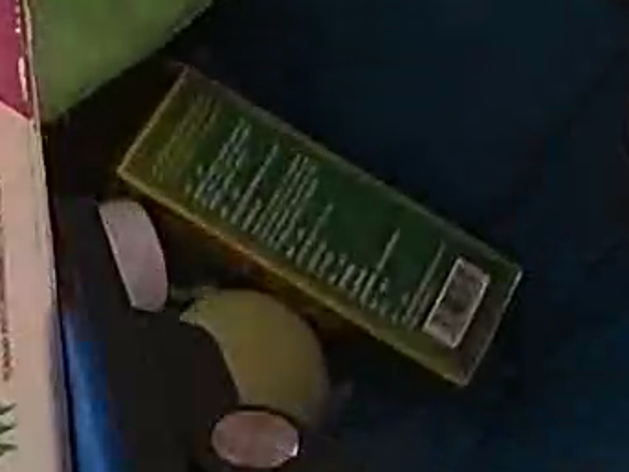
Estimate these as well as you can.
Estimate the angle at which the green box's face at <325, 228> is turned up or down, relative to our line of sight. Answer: 20 degrees up
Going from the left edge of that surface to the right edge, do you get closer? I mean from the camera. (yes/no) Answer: no
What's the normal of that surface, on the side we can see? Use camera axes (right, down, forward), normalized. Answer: x=0.29, y=-0.32, z=-0.90
